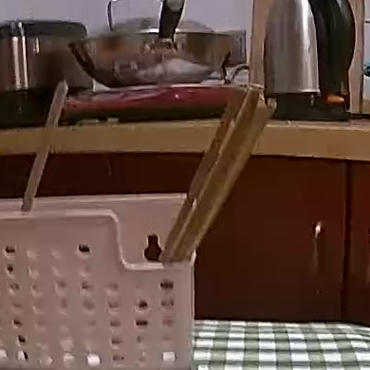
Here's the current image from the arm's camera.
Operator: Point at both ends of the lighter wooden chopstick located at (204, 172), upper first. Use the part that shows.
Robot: (247, 82) and (162, 262)
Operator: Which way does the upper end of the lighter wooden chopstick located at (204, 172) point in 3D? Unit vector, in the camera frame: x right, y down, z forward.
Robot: x=0.37, y=-0.81, z=-0.46
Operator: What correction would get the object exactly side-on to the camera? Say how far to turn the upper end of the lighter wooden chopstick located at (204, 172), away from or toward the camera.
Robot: Turn it away from the camera by 26°
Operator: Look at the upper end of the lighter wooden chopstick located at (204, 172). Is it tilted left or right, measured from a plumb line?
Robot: Right
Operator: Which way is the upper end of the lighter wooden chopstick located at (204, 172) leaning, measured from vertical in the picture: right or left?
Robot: Right
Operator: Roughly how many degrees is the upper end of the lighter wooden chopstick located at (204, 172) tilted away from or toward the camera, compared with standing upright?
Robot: Toward by 22°
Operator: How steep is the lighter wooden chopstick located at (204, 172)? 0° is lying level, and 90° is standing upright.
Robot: 58°
